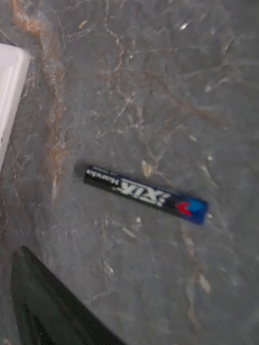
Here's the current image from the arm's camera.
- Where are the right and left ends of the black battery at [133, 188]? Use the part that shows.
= [207, 215] and [76, 168]
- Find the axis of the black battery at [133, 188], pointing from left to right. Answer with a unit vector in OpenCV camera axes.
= (0.95, 0.32, -0.02)
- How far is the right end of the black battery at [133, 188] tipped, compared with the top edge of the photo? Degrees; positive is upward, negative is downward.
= -20
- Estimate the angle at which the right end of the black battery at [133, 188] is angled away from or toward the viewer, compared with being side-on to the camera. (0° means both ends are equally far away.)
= 0°
